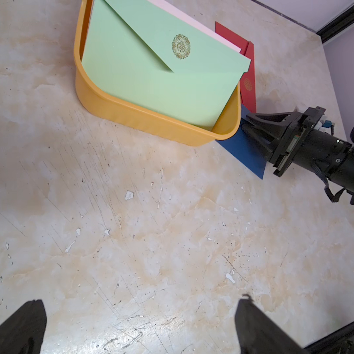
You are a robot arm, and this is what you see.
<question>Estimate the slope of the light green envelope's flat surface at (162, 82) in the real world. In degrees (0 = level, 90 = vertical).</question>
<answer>49°</answer>
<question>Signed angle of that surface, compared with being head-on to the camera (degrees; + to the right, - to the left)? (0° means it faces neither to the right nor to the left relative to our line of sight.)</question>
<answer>18</answer>
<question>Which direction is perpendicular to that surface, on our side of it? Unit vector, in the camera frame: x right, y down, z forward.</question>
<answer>[0.34, 0.57, -0.75]</answer>
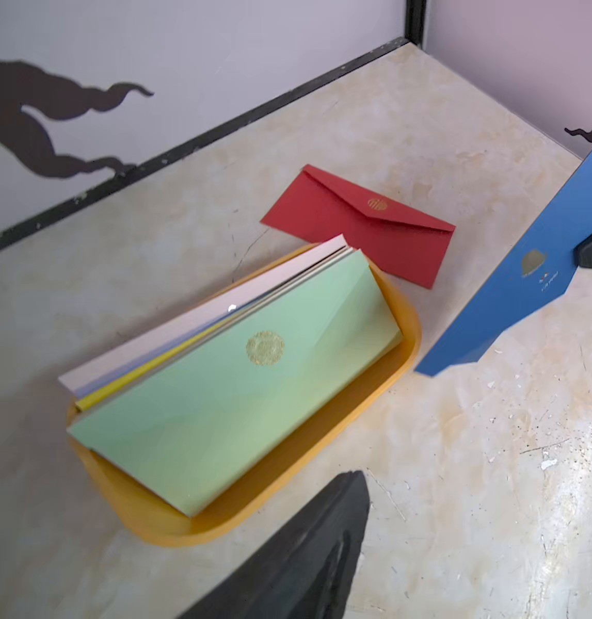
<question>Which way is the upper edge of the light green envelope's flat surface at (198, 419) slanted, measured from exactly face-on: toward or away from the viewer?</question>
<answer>toward</answer>
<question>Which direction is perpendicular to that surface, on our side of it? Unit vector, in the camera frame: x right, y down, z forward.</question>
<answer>[0.36, 0.19, -0.91]</answer>
